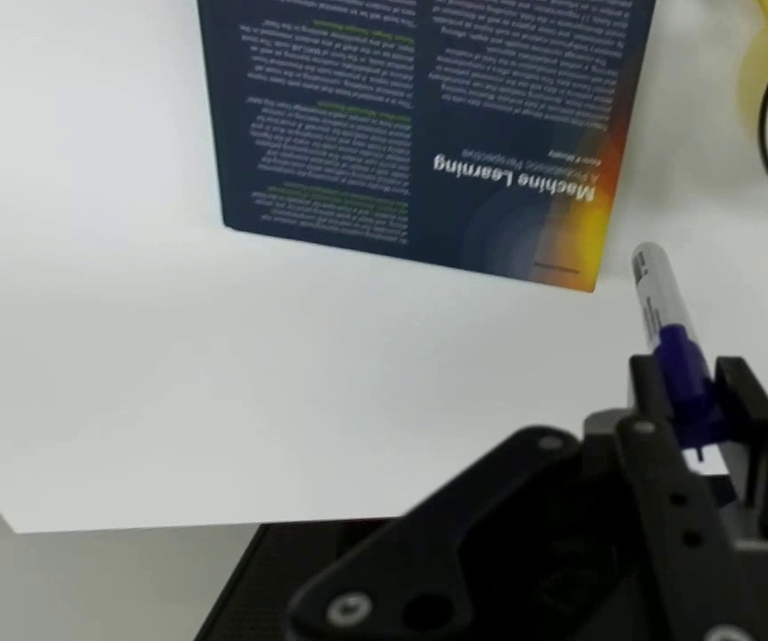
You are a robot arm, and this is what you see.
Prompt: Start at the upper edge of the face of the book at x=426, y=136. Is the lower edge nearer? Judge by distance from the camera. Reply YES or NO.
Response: NO

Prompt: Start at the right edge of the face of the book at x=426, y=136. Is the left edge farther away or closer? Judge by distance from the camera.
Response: Farther away.

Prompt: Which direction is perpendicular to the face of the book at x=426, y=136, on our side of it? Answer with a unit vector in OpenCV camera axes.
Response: (-0.28, 0.51, -0.82)

